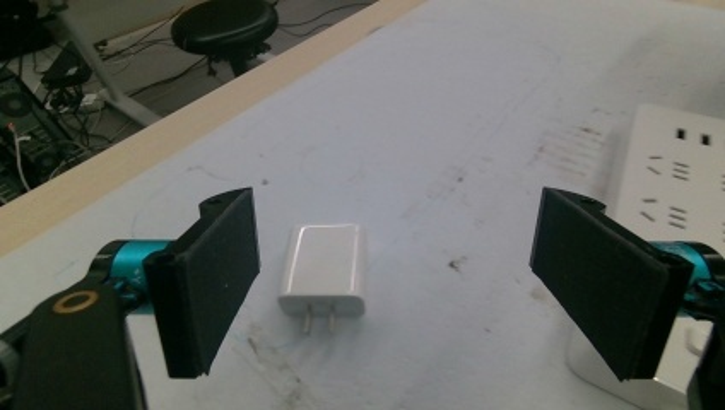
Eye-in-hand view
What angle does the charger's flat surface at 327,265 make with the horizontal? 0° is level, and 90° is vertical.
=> 1 degree
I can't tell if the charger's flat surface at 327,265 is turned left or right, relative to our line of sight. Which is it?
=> Left
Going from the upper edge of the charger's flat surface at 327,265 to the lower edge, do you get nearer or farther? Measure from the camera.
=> Nearer
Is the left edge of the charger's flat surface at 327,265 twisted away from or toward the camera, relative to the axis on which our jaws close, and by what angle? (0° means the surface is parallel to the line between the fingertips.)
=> 4 degrees away
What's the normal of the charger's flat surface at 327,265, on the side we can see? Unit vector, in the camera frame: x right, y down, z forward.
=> [-0.08, -0.66, -0.74]
